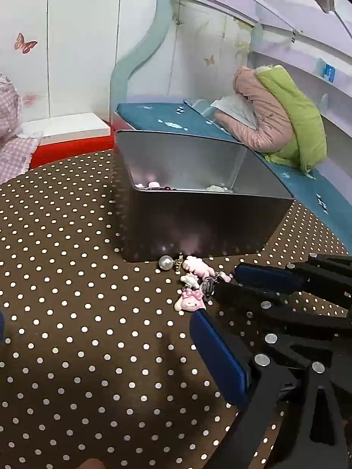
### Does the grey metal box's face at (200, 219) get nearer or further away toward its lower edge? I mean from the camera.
further away

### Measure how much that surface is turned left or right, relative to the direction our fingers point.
right by 4 deg

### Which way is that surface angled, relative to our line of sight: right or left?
right

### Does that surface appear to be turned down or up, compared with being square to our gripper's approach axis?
down

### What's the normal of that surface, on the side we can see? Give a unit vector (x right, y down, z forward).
x=0.28, y=0.73, z=-0.62

